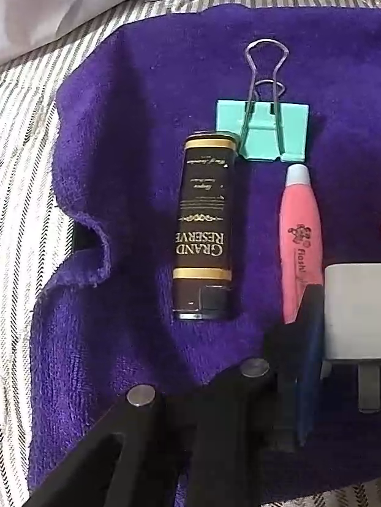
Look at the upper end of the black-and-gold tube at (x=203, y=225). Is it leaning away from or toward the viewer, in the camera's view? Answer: Away.
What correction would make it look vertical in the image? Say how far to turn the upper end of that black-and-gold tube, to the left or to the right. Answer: Turn it 5 degrees left.
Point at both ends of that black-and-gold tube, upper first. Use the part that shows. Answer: (x=215, y=131) and (x=197, y=320)
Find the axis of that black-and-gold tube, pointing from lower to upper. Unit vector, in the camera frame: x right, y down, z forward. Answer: (0.09, -0.96, 0.27)
